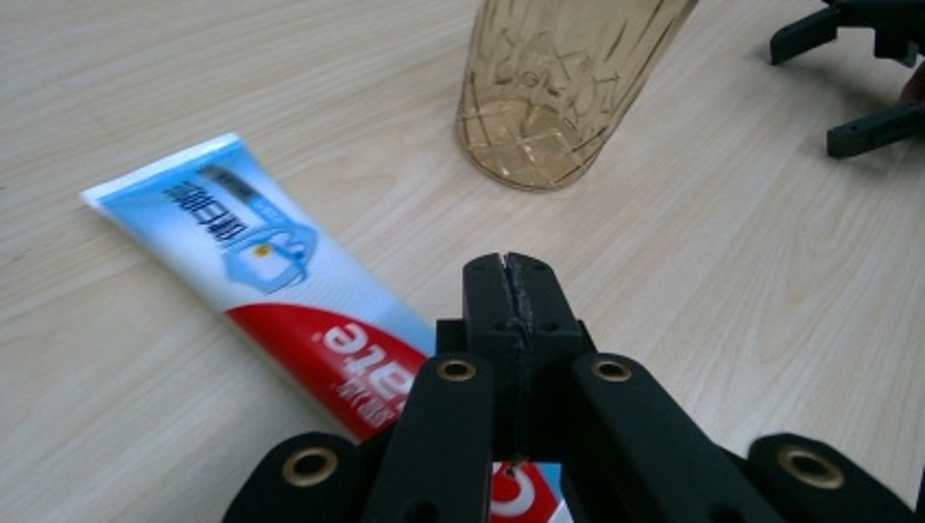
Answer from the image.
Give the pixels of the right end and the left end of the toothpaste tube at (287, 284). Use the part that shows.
(411, 401) and (143, 146)

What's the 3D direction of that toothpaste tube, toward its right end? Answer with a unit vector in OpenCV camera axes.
(0.74, 0.56, -0.37)

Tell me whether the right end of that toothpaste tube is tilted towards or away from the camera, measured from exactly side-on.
Towards the camera

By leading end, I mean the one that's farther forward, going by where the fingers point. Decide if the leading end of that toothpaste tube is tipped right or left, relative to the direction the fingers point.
Left

